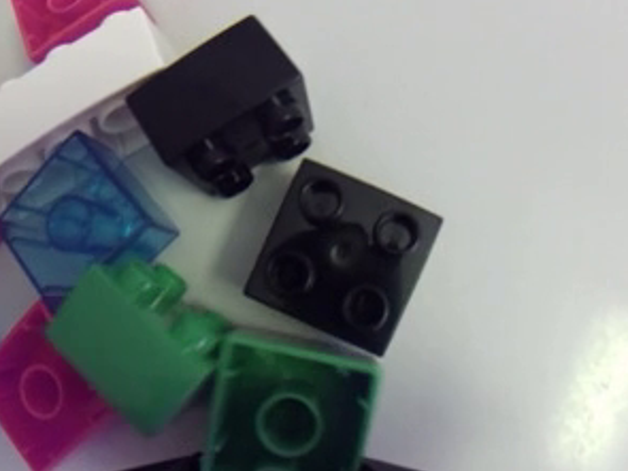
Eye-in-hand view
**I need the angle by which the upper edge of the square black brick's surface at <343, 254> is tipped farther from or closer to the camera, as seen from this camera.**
2 deg farther

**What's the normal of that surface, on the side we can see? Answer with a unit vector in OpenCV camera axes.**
[-0.03, -0.07, -1.00]

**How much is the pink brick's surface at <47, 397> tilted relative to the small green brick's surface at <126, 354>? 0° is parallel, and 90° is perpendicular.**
3 deg

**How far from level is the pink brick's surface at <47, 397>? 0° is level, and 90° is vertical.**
3 deg

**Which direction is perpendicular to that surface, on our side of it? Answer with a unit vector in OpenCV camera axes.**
[-0.01, -0.15, -0.99]

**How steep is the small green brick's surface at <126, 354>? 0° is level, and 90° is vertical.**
4 deg

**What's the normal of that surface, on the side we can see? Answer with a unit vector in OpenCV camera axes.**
[0.01, -0.10, -0.99]

